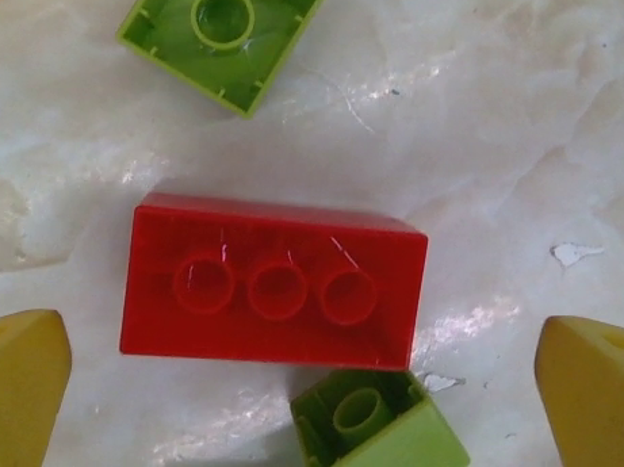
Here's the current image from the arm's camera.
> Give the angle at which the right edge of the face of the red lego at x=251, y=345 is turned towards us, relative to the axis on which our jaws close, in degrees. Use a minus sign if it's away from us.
-9
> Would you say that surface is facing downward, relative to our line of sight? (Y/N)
Y
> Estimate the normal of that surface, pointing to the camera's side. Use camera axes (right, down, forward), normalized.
[0.18, 0.24, -0.95]
